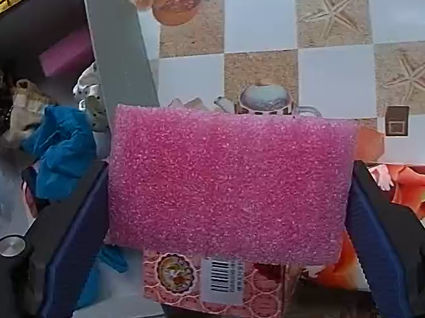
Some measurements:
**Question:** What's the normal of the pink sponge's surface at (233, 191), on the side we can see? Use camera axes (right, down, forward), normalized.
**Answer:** (-0.14, 0.11, -0.98)

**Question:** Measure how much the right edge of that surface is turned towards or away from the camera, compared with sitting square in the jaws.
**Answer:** 6 degrees towards the camera

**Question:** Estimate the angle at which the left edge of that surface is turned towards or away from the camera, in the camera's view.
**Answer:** 5 degrees away from the camera

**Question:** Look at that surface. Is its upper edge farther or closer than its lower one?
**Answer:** closer

